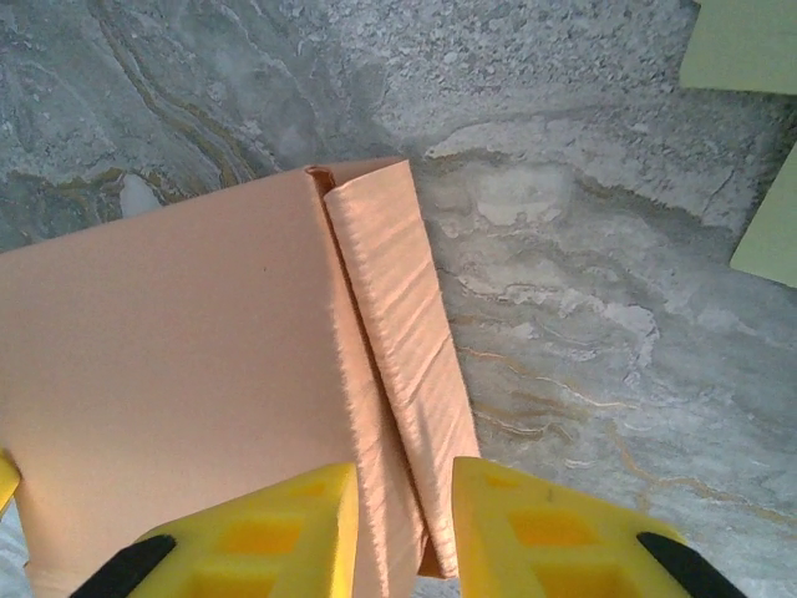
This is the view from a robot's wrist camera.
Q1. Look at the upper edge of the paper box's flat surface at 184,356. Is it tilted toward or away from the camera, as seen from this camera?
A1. Toward the camera.

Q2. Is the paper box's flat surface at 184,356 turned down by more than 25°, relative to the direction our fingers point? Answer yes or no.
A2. No.

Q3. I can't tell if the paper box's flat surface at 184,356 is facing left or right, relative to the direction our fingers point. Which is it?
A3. Left.

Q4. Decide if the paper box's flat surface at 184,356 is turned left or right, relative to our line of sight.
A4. Left.

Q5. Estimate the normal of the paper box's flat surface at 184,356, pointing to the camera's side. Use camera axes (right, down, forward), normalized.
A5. x=-0.40, y=0.18, z=-0.90

